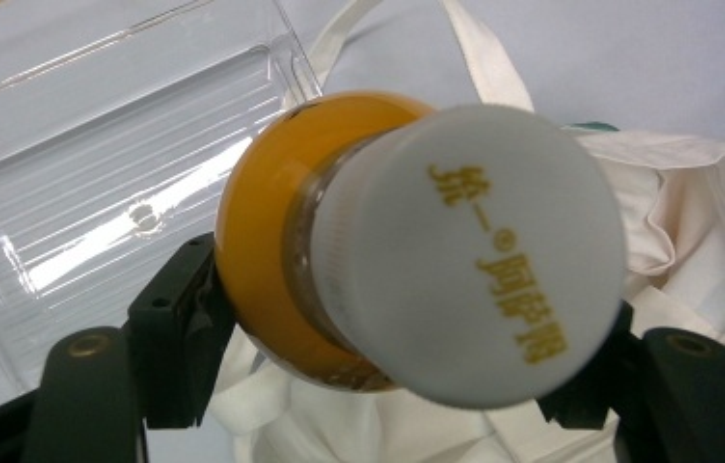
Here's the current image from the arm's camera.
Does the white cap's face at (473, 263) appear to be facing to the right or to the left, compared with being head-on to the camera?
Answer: Right.
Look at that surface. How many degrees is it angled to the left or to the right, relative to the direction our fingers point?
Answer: 5 degrees right.
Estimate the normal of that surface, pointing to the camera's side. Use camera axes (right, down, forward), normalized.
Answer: (0.19, -0.01, -0.98)
